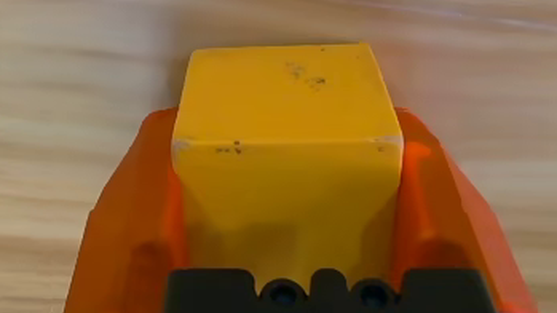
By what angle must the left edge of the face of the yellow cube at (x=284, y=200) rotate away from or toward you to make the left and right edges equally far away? turn it 3° away from me
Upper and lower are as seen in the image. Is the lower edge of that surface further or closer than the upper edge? further
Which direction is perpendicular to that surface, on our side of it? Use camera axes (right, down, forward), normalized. x=0.03, y=0.54, z=-0.84
